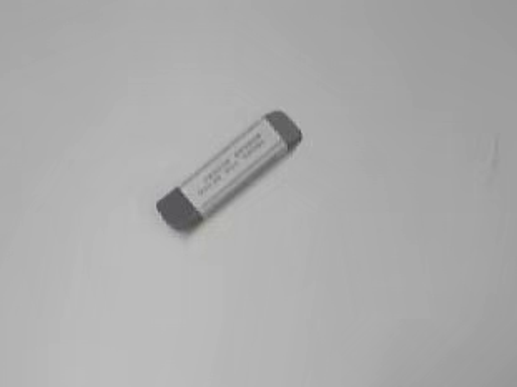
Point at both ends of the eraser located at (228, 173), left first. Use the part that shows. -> (166, 222) and (293, 122)
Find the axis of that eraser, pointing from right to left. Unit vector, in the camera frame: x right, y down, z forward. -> [-0.79, 0.60, -0.10]
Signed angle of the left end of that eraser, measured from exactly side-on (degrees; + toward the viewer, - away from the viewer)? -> 5
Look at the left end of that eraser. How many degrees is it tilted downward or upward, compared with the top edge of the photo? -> 38° down
